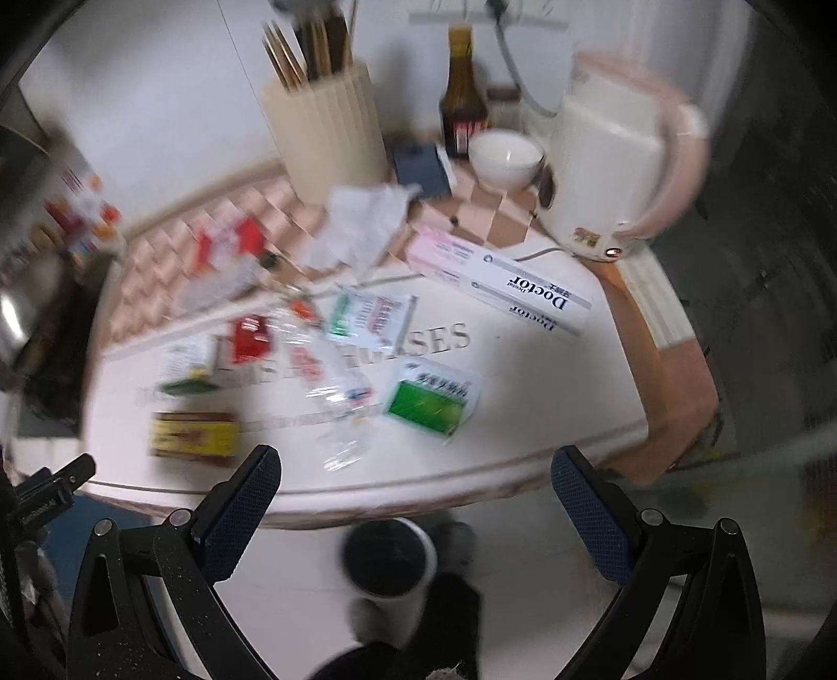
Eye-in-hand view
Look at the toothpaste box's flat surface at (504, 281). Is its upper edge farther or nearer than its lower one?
Farther
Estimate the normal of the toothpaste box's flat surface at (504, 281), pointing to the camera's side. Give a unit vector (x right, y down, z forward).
[-0.14, -0.30, -0.94]
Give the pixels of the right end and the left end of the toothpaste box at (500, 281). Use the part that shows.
(587, 323) and (409, 244)
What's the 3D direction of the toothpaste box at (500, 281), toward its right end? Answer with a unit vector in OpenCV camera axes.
[0.86, 0.43, -0.27]
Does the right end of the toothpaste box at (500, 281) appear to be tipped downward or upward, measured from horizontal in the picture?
Down
